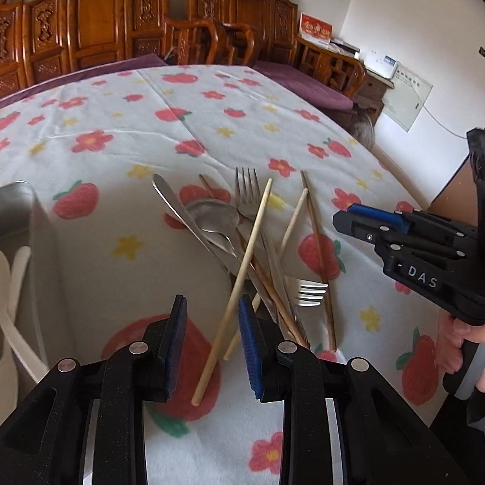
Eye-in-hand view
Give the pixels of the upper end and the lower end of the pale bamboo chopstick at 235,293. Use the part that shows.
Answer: 271,178 and 194,405
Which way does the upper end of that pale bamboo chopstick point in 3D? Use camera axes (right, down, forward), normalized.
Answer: x=0.28, y=-0.84, z=0.47
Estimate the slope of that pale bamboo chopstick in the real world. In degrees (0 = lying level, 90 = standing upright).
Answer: 9 deg
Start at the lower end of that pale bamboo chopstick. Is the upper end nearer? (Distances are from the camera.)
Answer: nope
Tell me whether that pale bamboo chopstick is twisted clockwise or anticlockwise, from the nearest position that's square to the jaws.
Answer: clockwise
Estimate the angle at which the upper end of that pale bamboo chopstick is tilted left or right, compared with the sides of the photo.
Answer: 19 deg right
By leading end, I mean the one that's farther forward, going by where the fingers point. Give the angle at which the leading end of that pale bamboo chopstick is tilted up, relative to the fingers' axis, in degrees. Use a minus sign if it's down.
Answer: 48
